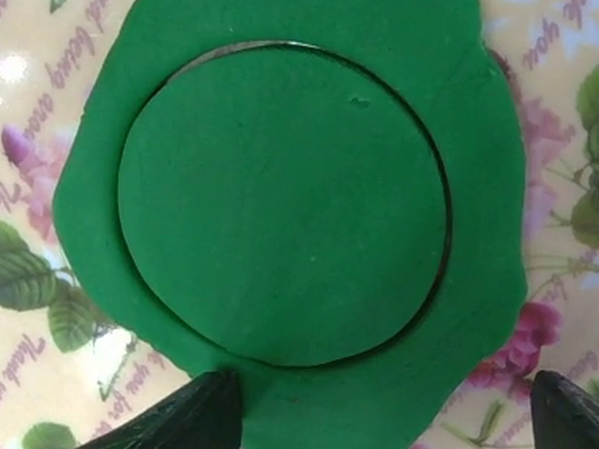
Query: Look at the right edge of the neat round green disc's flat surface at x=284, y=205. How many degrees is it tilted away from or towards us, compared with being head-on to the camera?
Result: 12 degrees towards.
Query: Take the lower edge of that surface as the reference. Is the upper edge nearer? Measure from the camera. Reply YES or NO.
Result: YES
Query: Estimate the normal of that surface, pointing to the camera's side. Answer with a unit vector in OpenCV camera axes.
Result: x=-0.18, y=0.32, z=-0.93
